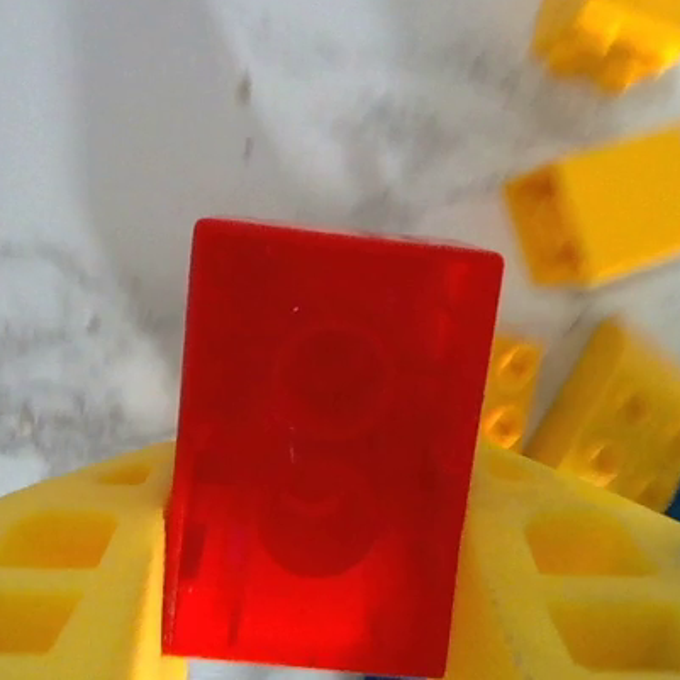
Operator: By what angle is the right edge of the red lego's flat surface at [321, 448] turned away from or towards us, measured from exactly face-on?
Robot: away by 3 degrees
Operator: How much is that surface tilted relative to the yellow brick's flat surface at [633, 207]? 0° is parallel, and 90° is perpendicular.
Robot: 12 degrees
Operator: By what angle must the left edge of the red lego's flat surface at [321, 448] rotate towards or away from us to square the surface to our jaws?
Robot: turn it away from us by 2 degrees
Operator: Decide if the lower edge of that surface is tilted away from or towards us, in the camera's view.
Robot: away
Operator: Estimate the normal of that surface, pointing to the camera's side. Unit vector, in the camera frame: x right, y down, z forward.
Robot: x=0.07, y=0.19, z=-0.98
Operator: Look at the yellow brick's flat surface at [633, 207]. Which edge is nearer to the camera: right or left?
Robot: left
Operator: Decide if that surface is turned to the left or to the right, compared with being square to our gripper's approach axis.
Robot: right
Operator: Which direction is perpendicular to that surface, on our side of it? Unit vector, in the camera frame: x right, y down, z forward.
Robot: x=0.21, y=0.03, z=-0.98
